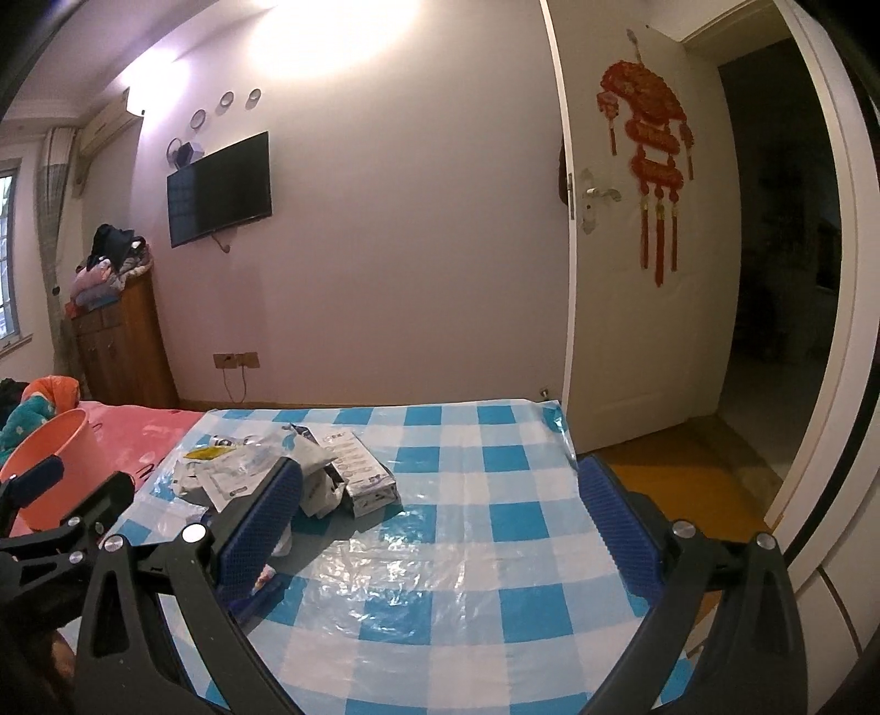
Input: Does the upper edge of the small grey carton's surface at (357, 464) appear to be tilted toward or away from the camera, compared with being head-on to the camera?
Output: Away from the camera.
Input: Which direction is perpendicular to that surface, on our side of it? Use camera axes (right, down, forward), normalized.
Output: [0.08, -0.95, -0.29]
